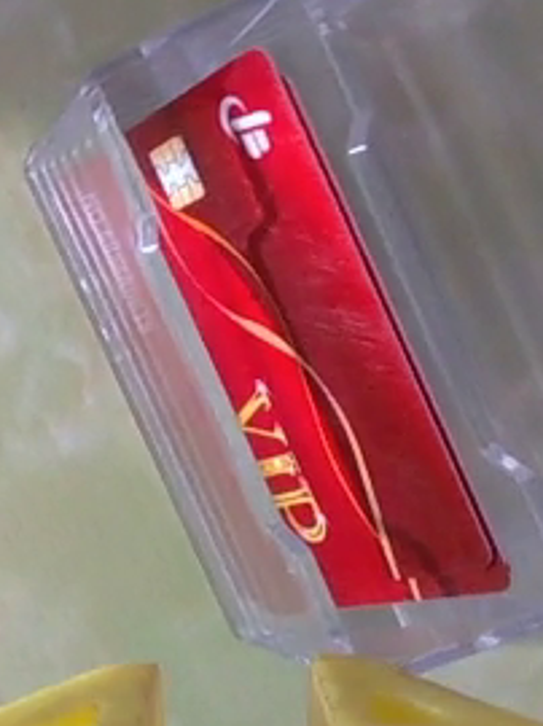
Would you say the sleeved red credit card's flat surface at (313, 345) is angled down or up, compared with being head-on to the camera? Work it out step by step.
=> Normal (right, down, forward): [-0.49, 0.37, -0.79]
Result: Down
